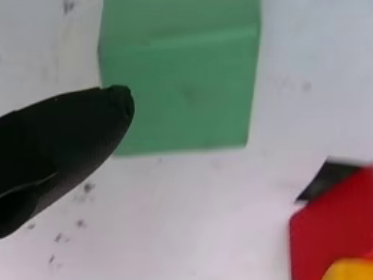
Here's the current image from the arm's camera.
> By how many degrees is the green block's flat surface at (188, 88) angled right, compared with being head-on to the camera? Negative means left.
3
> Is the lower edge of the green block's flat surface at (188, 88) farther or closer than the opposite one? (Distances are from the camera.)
Farther.
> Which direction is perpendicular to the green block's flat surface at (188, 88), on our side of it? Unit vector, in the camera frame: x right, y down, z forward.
(0.03, 0.69, -0.72)
